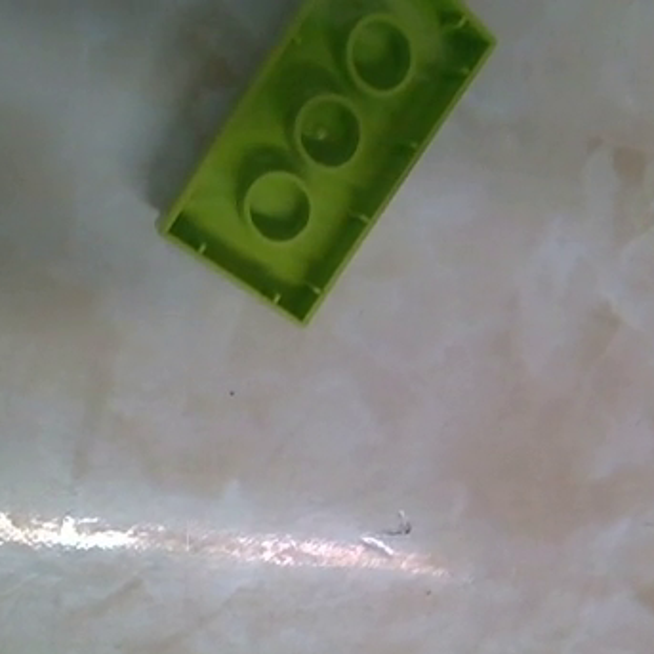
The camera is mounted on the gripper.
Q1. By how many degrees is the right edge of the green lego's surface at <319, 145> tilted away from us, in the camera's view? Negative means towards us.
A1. 13

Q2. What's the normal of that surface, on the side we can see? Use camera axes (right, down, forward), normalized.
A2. x=0.23, y=0.22, z=-0.95

